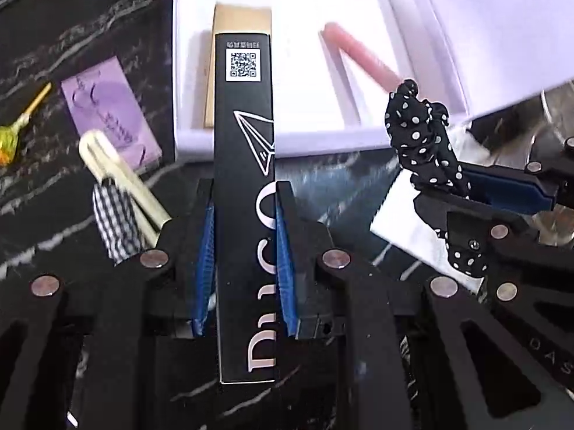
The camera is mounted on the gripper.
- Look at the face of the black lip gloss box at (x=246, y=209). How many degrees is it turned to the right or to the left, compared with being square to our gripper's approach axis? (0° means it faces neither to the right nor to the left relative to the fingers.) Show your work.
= Normal (right, down, forward): (0.18, 0.11, -0.98)
Fingers: (-0.13, -0.56, 0.82)
Result: 2° right
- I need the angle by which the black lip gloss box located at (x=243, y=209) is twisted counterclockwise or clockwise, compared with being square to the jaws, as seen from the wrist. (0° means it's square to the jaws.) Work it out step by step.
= Ends: upper (x=241, y=33); lower (x=245, y=383)
Axis, lower to upper (right, down, forward): (-0.02, -0.99, -0.12)
Fingers: (-0.13, -0.56, 0.82)
Result: 1° CCW
